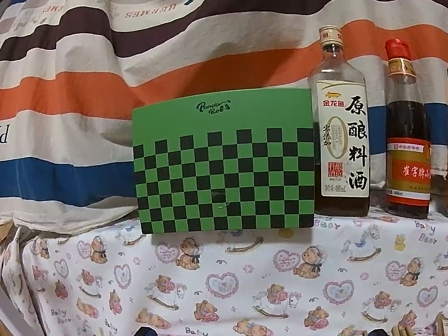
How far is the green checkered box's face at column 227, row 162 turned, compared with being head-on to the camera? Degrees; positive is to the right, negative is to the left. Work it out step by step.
Normal (right, down, forward): (-0.18, 0.02, -0.98)
Result: -9
